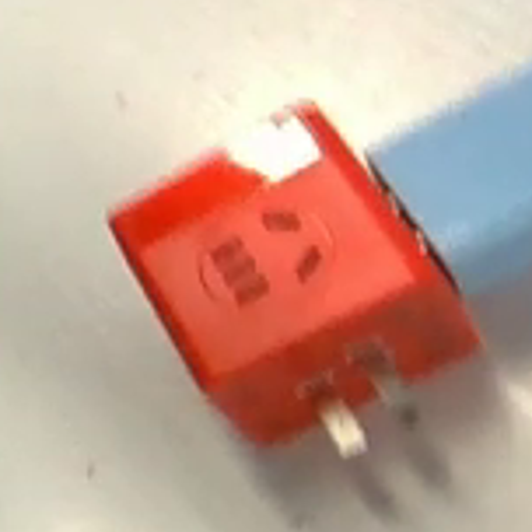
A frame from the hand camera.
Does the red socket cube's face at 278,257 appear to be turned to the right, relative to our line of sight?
no

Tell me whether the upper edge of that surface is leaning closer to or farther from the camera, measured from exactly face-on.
farther from the camera

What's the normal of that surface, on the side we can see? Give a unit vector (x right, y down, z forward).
[-0.26, -0.34, -0.90]

